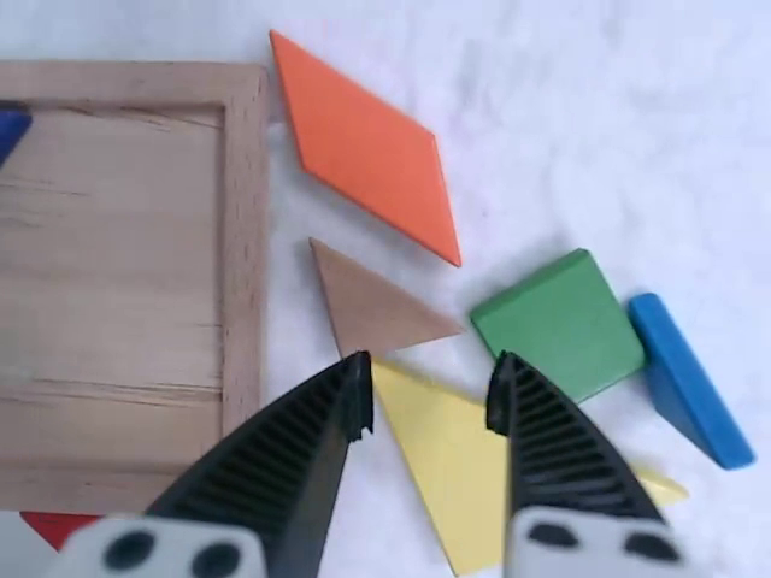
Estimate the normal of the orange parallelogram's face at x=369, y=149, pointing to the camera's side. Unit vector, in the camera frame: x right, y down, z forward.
[0.02, 0.08, -1.00]

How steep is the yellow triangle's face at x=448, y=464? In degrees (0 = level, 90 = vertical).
2°

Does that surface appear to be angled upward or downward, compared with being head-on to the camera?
downward

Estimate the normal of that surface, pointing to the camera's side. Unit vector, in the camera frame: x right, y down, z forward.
[-0.05, 0.16, -0.99]

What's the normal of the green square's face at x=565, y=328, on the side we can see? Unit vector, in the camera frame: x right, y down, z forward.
[-0.05, 0.12, -0.99]

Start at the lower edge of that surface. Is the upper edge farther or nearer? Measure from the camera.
nearer

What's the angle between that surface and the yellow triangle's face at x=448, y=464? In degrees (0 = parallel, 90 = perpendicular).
2°

